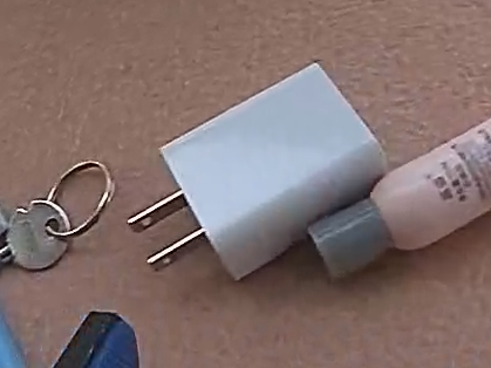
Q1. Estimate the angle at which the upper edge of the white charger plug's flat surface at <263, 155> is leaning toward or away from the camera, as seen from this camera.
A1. Away from the camera by 30°

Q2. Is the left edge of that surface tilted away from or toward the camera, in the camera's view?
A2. Away from the camera

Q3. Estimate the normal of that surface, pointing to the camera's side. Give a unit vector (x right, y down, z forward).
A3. [-0.21, -0.45, -0.87]

